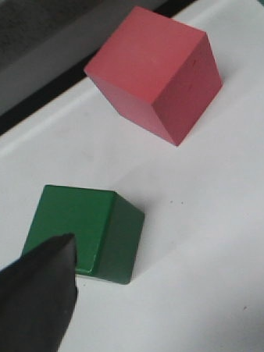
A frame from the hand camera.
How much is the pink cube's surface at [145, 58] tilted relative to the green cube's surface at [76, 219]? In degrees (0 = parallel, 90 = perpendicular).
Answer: 0°
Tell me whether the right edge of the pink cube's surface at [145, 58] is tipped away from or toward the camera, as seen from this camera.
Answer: toward the camera
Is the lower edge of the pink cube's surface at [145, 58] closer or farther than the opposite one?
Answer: closer
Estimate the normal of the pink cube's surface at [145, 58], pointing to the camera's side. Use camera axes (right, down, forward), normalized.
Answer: x=-0.39, y=-0.35, z=-0.85
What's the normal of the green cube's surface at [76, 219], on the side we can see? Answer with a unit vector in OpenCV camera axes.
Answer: x=-0.38, y=-0.34, z=-0.86
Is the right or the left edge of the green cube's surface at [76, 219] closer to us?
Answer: the right edge
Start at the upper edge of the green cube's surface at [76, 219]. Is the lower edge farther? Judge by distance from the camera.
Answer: no
